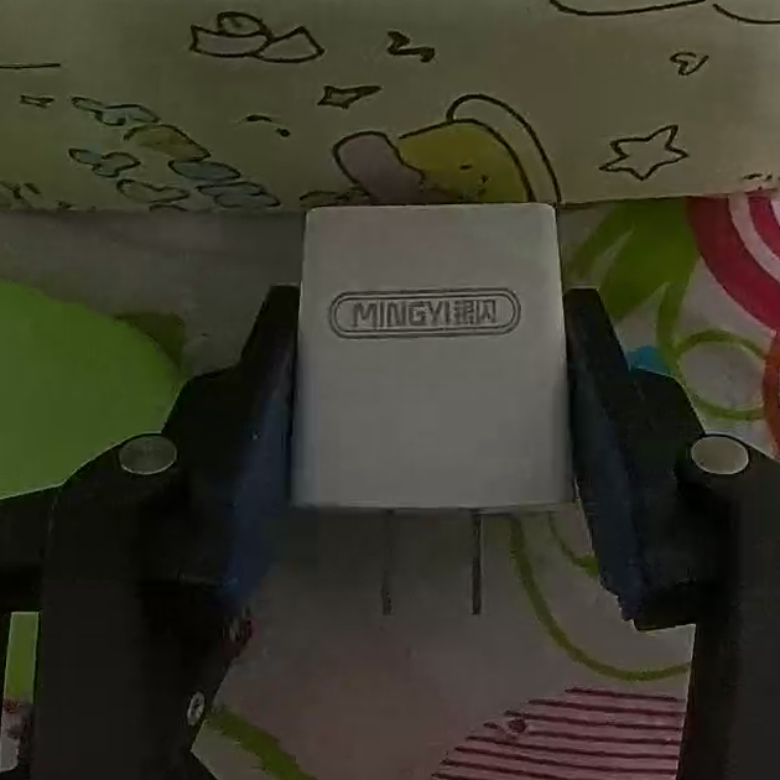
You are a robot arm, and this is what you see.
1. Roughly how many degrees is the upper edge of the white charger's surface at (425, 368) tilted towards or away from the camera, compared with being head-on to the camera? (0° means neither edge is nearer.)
away by 12°
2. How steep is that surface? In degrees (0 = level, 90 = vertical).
1°
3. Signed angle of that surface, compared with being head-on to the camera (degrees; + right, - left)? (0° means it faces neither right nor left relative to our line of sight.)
-2
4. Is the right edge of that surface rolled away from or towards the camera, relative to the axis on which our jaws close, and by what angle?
towards by 2°
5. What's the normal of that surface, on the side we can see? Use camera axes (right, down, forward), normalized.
[-0.08, -0.18, -0.98]
